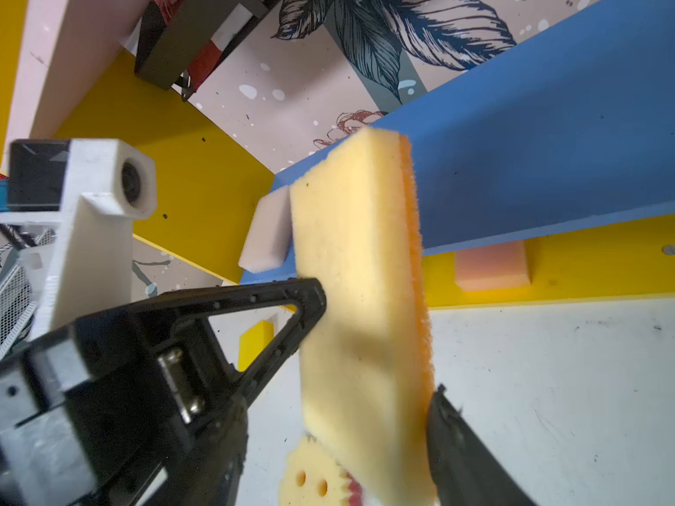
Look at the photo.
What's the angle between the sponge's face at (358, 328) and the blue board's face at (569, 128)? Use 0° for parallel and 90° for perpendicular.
34°
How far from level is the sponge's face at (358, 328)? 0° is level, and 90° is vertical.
34°
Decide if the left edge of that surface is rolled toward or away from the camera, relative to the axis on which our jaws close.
away from the camera
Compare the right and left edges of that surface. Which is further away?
the left edge
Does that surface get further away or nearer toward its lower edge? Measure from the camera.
further away
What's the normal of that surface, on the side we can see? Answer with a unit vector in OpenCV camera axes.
(-0.86, 0.07, -0.50)
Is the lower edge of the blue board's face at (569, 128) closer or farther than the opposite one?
closer
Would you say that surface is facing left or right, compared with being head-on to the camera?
left
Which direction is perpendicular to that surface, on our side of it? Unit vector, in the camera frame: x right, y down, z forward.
(-0.62, -0.43, -0.66)
